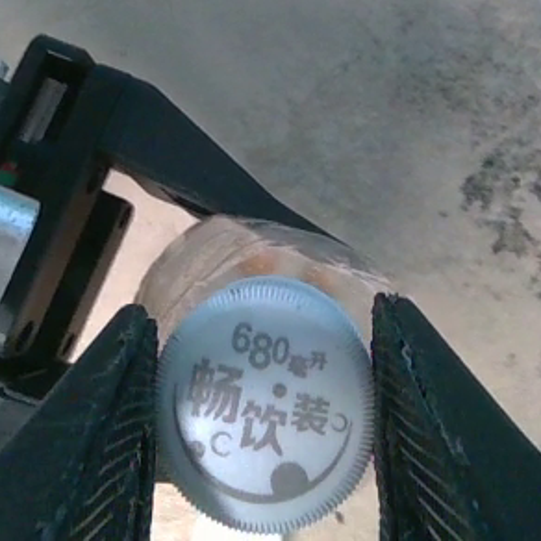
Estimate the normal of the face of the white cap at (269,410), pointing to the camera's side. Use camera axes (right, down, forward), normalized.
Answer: [0.03, 0.02, -1.00]
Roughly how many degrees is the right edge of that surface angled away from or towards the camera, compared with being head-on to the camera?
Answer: Away from the camera by 2°
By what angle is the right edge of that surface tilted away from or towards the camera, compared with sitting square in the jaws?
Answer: Away from the camera by 2°
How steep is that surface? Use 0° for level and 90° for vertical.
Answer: 2°
